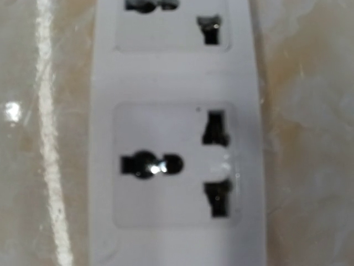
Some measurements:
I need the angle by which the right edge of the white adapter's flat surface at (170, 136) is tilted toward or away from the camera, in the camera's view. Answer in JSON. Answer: {"direction": "away", "degrees": 2}
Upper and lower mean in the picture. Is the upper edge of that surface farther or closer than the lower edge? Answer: farther
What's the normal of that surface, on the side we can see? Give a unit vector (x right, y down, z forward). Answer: x=0.05, y=-0.19, z=-0.98
